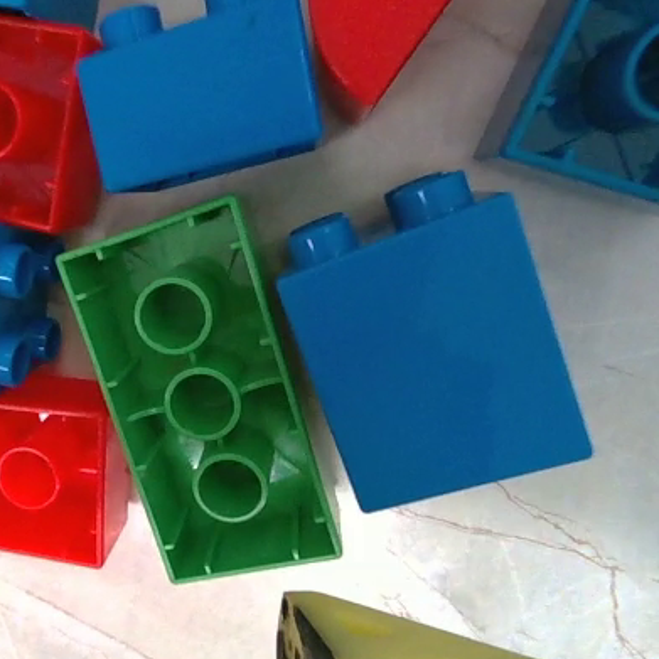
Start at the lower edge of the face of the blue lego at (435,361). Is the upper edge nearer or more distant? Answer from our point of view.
Nearer.

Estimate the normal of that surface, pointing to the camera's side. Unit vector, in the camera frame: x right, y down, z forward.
[0.00, 0.19, -0.98]

